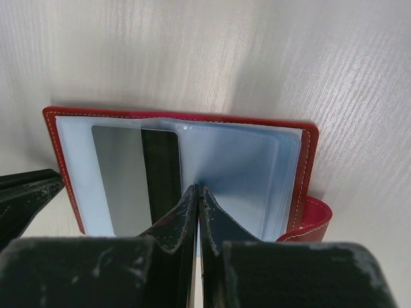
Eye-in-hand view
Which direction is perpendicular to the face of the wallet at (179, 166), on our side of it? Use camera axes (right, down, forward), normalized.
(-0.22, 0.42, -0.88)
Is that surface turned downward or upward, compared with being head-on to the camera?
Down
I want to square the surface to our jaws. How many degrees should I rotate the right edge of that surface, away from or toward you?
Turn it 13° away from me
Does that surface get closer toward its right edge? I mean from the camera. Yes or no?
Yes
